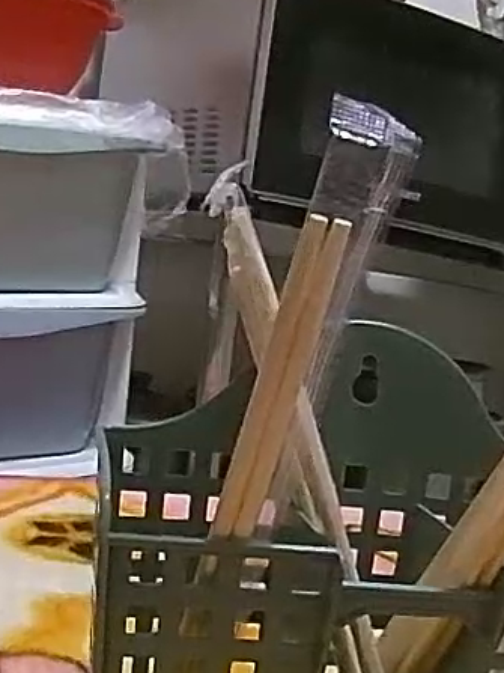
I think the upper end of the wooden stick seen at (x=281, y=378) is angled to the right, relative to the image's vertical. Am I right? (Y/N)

Y

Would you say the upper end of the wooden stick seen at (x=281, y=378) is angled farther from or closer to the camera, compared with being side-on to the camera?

closer to the camera

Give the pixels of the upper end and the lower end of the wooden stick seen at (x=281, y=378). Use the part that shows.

(x=331, y=216) and (x=230, y=541)

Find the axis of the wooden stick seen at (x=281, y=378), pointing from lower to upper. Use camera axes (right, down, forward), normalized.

(0.27, -0.92, -0.29)

